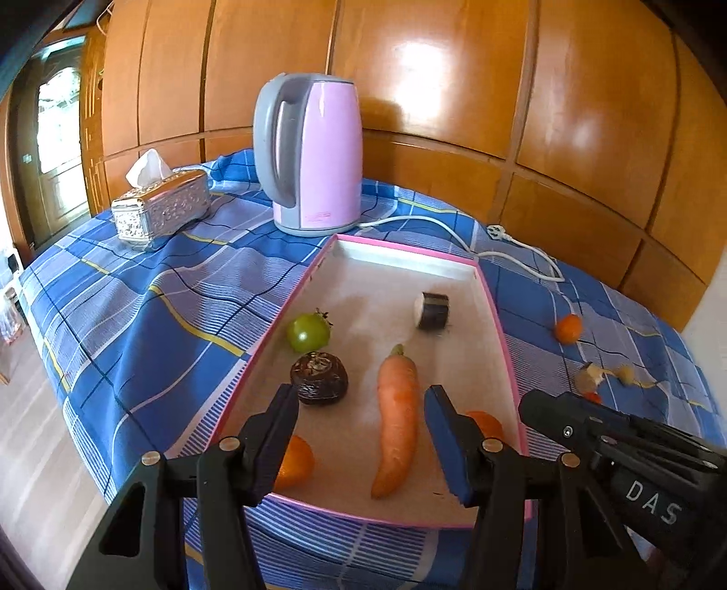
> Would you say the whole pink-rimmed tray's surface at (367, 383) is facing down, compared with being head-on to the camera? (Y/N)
N
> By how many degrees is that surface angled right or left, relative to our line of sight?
right by 9 degrees
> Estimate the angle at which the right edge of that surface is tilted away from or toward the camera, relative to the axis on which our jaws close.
away by 6 degrees
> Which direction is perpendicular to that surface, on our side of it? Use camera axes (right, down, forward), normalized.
(0.12, -0.80, -0.58)
